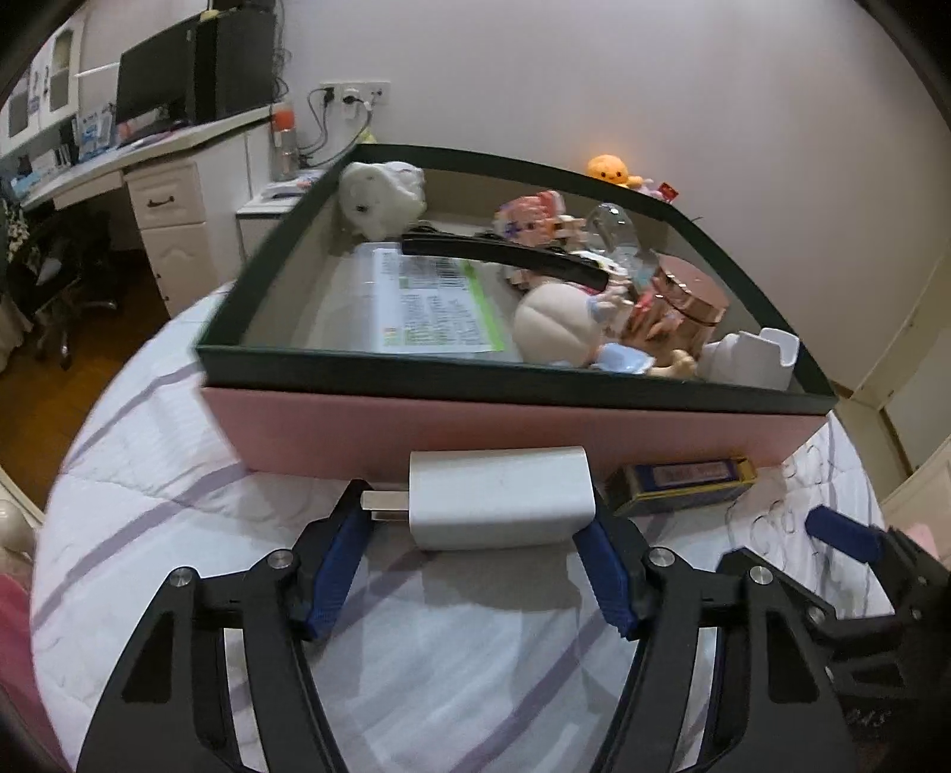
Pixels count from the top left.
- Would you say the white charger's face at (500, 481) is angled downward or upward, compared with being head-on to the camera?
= Up.
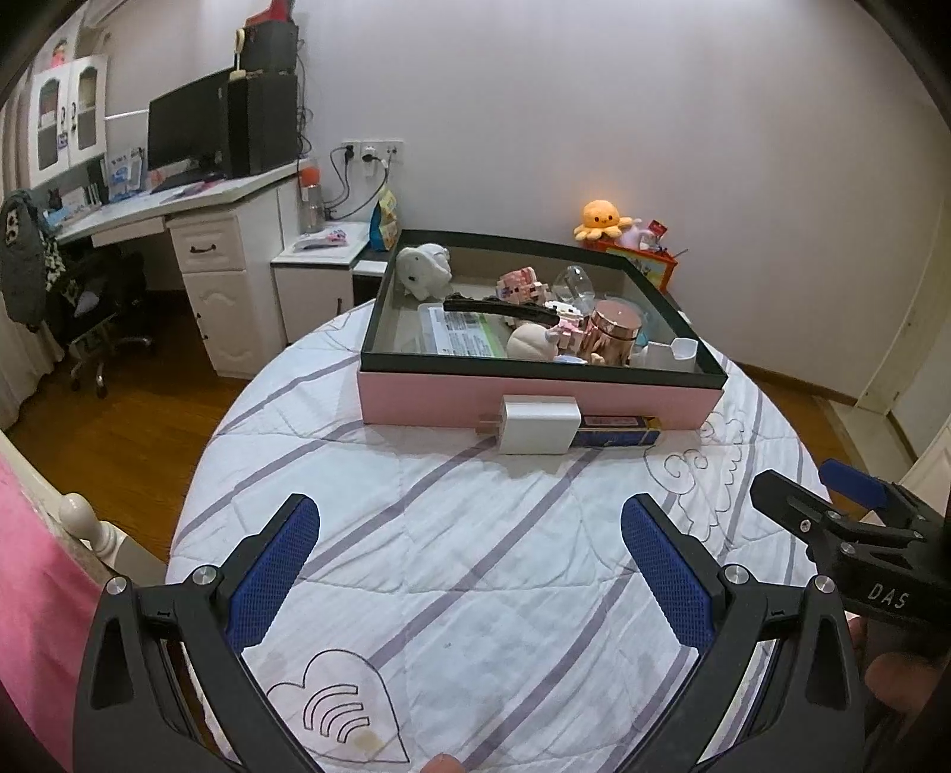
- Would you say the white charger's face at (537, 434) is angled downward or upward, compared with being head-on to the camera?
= Down.
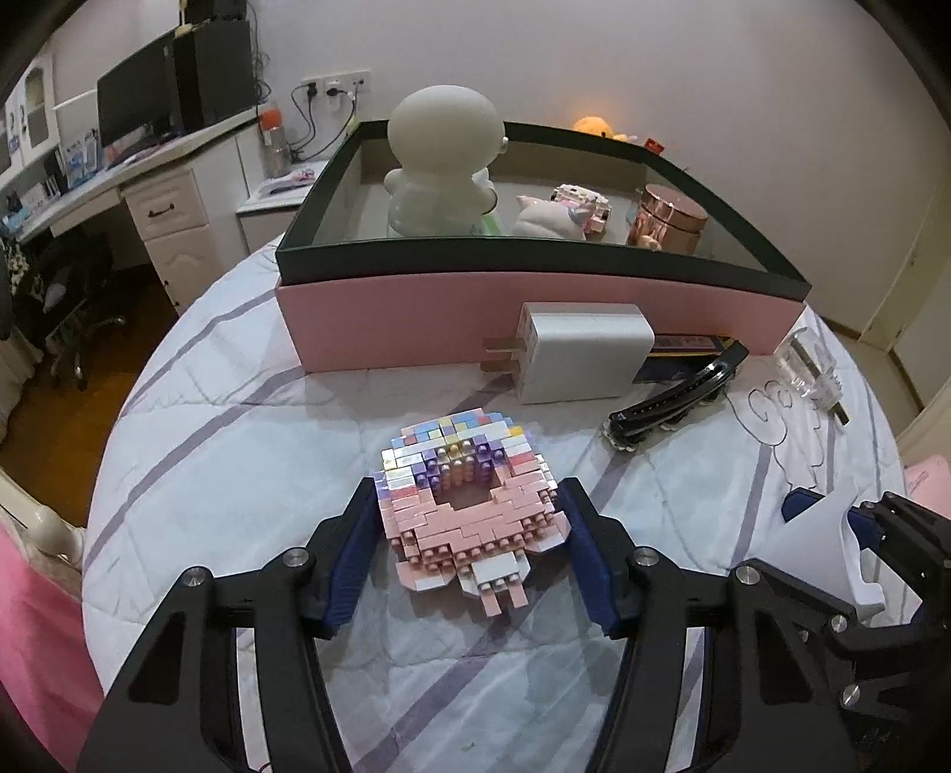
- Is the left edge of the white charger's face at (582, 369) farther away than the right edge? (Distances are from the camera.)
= No.
